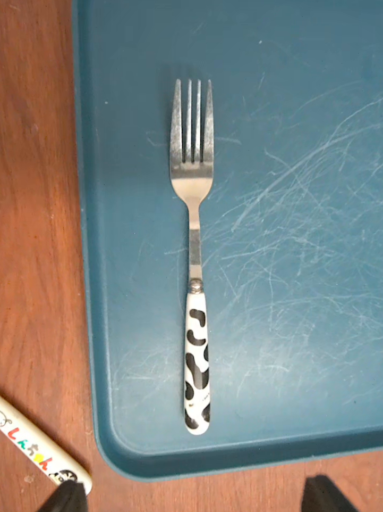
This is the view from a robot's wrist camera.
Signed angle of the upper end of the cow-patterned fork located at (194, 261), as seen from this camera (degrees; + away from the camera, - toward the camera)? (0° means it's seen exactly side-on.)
-7
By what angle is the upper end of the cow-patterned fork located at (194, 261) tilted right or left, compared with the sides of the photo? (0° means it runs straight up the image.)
1 degree left
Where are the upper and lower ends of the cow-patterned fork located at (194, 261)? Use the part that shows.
(191, 79) and (197, 434)
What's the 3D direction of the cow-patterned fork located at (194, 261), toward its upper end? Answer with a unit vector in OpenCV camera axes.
x=-0.02, y=-1.00, z=-0.08
